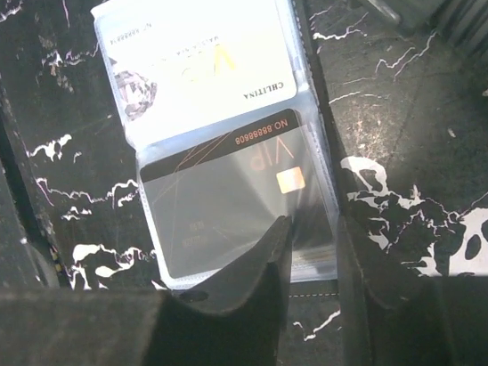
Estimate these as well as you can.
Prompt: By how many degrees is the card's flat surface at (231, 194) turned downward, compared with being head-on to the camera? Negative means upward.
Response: 11

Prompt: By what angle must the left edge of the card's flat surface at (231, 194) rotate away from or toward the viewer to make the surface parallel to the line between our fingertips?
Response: Turn it 21° toward the viewer

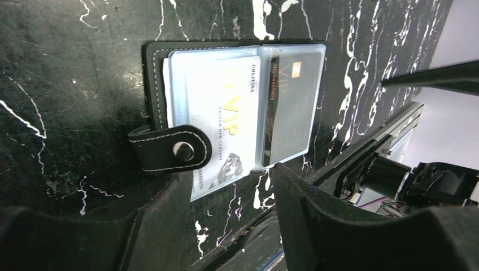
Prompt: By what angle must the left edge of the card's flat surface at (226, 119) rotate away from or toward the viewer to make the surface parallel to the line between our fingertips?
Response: Turn it 38° away from the viewer

